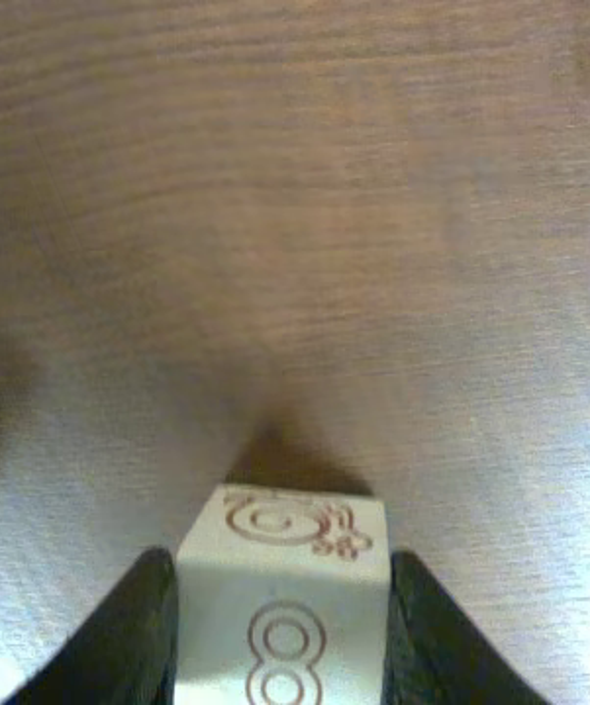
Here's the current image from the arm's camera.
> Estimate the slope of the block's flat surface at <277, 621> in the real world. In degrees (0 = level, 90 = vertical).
11 degrees
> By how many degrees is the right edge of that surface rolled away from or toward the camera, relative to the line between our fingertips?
2 degrees away
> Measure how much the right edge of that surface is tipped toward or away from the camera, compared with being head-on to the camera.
1 degree away
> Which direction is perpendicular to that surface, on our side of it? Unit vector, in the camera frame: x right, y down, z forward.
x=0.05, y=-0.01, z=-1.00
